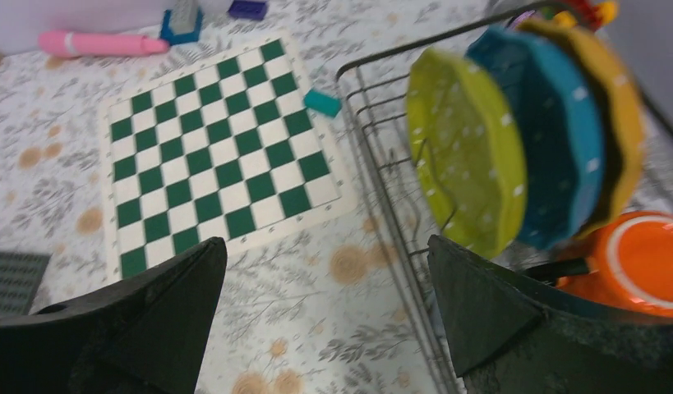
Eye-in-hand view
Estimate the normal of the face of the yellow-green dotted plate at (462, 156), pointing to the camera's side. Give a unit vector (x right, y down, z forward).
x=-0.97, y=0.25, z=-0.03
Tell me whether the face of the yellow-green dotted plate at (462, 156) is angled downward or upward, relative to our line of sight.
down
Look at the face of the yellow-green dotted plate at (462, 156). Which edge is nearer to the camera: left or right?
right
